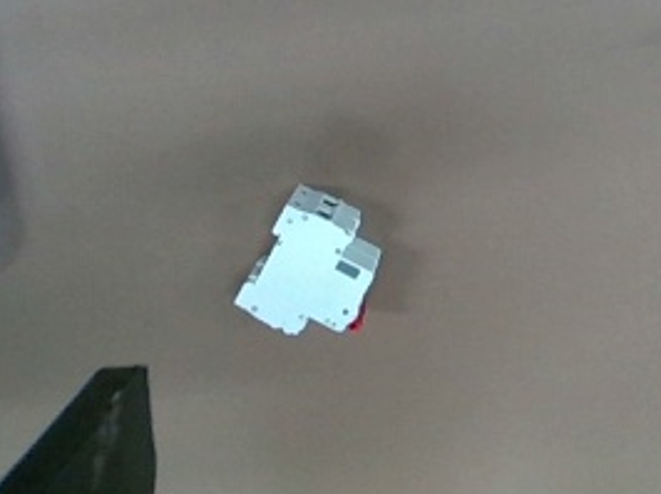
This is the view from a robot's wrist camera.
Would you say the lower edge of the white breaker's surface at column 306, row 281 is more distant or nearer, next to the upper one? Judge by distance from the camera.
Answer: more distant
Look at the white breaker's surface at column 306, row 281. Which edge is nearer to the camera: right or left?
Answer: right
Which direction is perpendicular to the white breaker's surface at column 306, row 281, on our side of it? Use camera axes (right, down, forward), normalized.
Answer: x=-0.17, y=0.37, z=-0.92
